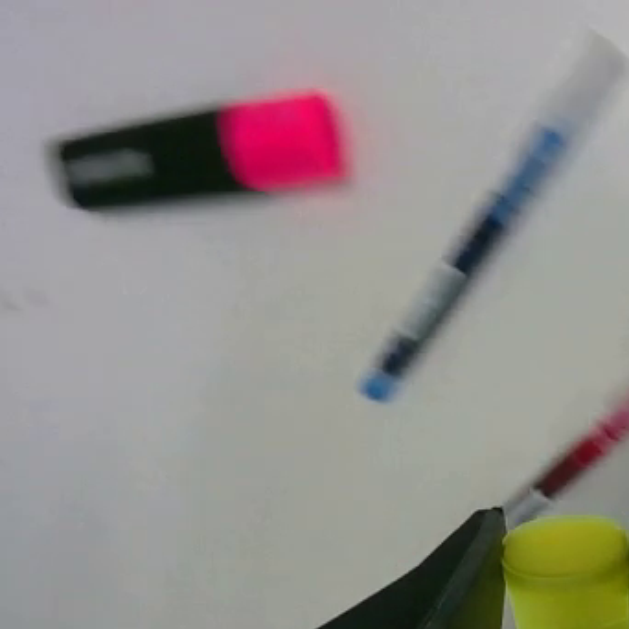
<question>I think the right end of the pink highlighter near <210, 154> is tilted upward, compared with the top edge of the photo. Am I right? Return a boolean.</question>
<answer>true</answer>
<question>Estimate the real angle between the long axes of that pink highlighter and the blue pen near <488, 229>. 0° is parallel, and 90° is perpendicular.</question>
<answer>45°</answer>
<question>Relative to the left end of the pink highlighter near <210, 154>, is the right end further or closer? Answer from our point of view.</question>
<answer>closer</answer>
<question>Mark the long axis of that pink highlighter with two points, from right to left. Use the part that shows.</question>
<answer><342, 132> and <61, 177></answer>
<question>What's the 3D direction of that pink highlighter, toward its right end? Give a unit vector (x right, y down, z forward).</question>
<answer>x=0.85, y=-0.12, z=-0.52</answer>
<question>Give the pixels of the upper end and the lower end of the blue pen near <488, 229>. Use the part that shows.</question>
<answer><617, 48> and <370, 397></answer>
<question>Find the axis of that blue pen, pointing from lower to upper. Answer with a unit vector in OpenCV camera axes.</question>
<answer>x=0.50, y=-0.79, z=-0.37</answer>
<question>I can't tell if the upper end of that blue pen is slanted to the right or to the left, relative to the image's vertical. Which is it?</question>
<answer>right</answer>
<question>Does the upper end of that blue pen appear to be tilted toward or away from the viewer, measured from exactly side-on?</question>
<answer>toward</answer>
